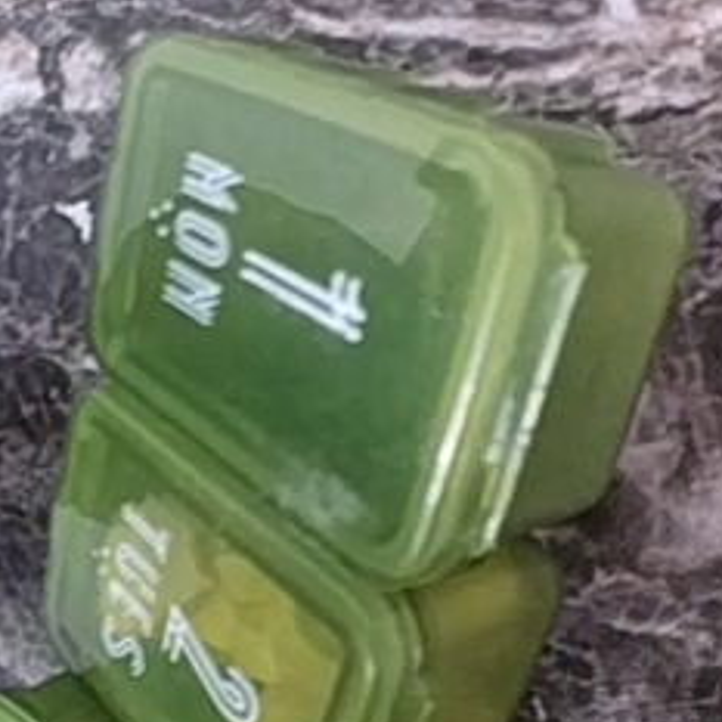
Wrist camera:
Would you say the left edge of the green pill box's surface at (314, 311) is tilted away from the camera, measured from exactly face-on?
yep
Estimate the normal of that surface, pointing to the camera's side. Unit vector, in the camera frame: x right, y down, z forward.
[-0.59, 0.10, -0.80]
